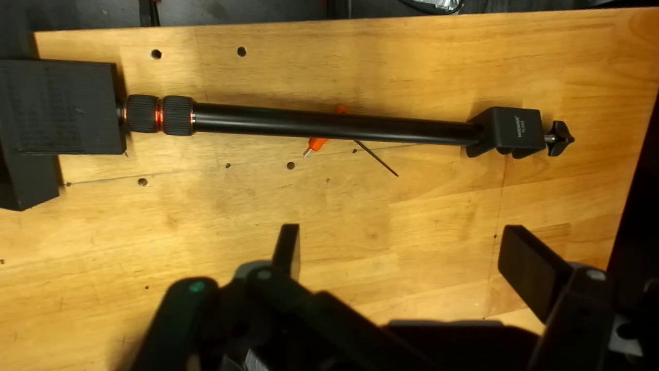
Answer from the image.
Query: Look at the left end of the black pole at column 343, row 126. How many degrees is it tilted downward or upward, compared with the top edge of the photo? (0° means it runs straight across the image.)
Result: 3° up
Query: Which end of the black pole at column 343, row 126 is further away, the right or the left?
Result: right
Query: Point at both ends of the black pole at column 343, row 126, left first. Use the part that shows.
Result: column 119, row 113 and column 572, row 140
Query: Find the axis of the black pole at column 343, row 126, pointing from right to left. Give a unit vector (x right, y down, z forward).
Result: [-0.96, -0.01, -0.28]
